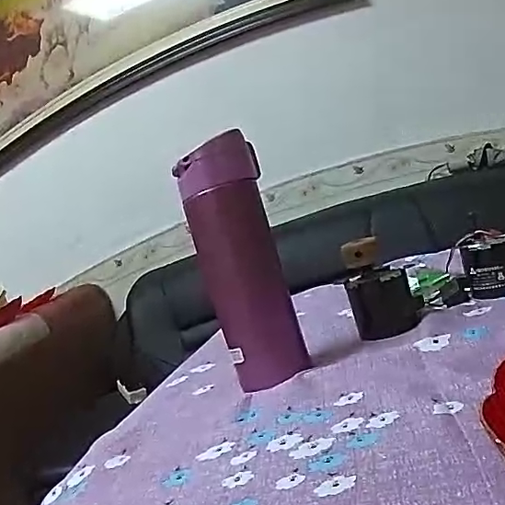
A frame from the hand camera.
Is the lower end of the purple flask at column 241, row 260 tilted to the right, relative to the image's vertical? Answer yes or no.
Yes.
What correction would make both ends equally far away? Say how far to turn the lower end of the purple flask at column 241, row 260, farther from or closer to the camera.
Turn it 4° farther from the camera.
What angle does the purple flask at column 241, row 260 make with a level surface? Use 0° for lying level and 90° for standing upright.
86°.
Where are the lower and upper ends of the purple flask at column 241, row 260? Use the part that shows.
column 280, row 383 and column 205, row 138
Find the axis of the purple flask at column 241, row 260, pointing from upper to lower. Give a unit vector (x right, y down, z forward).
x=0.30, y=0.95, z=-0.07
